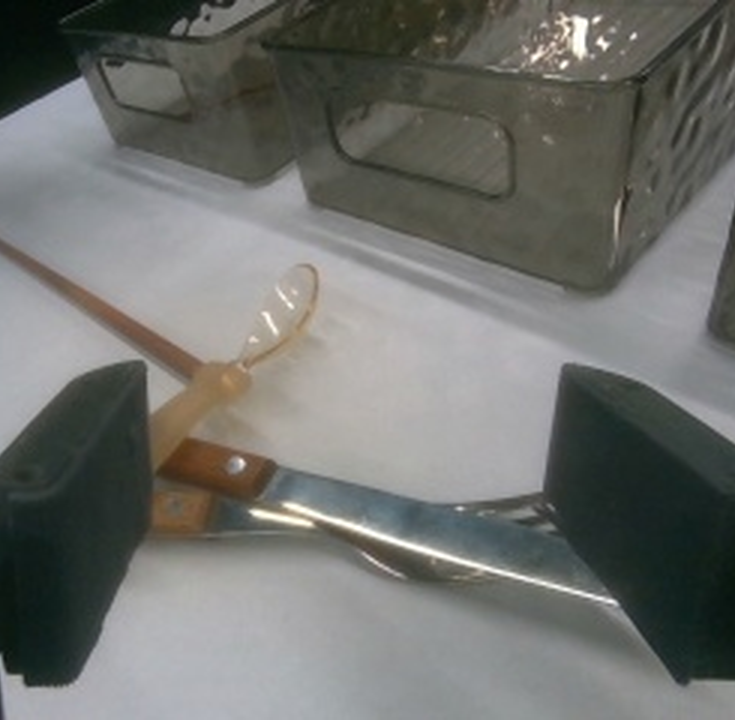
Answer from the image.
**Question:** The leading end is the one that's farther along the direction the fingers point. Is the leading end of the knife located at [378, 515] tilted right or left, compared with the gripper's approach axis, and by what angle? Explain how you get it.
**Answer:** Ends: left [164, 455]; right [620, 581]
Axis, right to left (right, down, forward): (-0.94, -0.17, 0.30)
Fingers: (-0.12, -0.31, 0.94)
Result: Left by 64 degrees

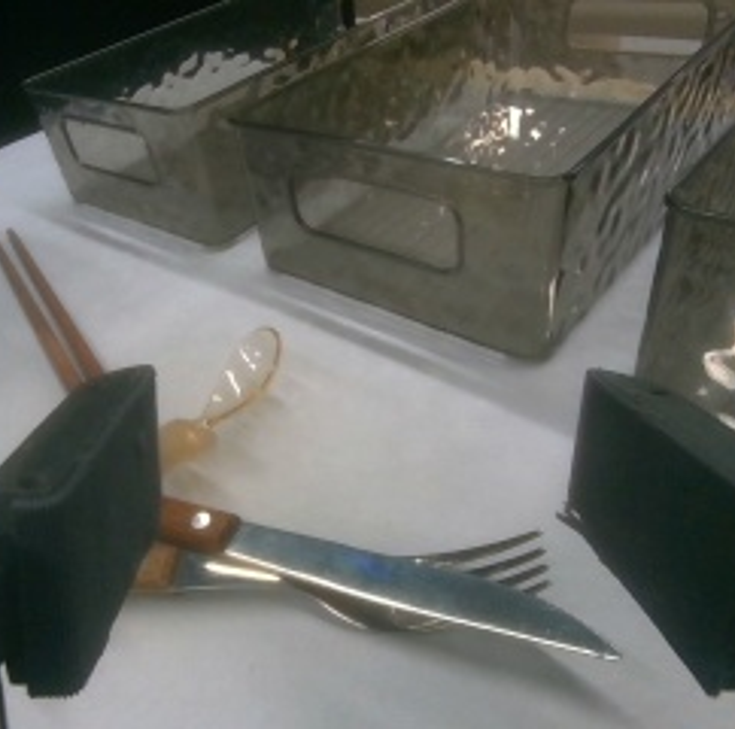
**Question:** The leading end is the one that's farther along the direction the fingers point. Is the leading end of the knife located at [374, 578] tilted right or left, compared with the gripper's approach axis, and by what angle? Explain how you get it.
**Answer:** Ends: left [155, 519]; right [620, 642]
Axis, right to left (right, down, forward): (-0.96, -0.16, 0.22)
Fingers: (-0.09, -0.31, 0.95)
Result: Left by 69 degrees

